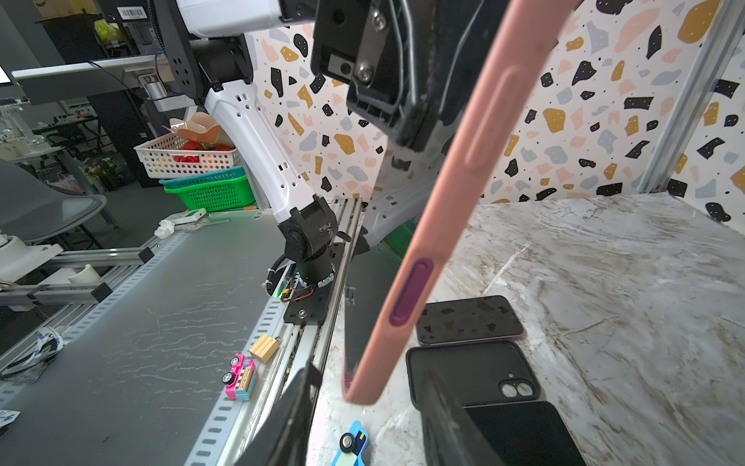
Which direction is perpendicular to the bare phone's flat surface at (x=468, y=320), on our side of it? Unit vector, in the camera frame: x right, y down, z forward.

(-0.13, -0.83, -0.55)

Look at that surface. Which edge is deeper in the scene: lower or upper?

Upper

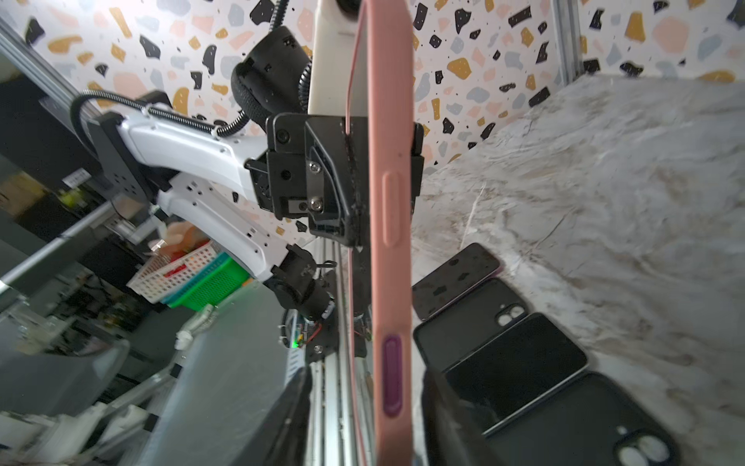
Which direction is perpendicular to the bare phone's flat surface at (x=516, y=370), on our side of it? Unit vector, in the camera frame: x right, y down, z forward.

(-0.53, -0.67, -0.52)

